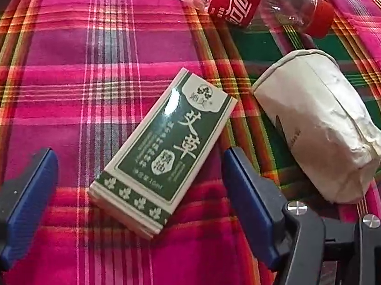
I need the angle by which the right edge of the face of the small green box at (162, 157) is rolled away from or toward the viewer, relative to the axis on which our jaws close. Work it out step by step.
Normal (right, down, forward): [0.25, -0.38, -0.89]
Line between the fingertips: [0.98, -0.02, 0.19]
Result: away by 5°
